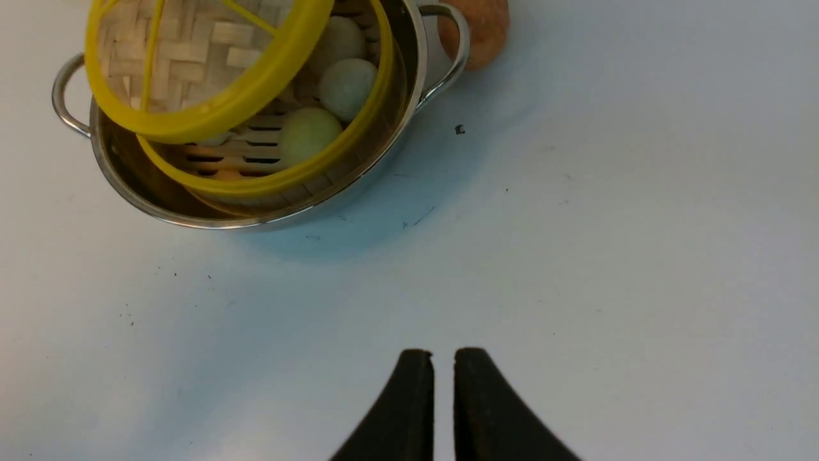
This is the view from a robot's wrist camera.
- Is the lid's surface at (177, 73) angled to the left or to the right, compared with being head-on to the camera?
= left
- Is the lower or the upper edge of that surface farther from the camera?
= the upper edge
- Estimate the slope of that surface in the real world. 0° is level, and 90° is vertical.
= 12°
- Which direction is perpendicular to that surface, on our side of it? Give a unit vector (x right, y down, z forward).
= x=-0.24, y=-0.20, z=-0.95
